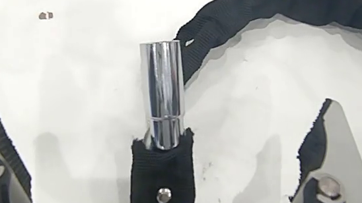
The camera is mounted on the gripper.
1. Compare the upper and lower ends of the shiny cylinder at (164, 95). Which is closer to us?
Upper
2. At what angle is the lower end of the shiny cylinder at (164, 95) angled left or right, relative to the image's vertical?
4° right
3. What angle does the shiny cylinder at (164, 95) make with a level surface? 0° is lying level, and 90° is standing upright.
30°
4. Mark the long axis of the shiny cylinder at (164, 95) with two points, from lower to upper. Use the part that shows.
(168, 149) and (160, 41)
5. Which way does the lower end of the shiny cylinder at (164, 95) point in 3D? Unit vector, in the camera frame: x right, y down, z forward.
[0.07, 0.98, 0.20]
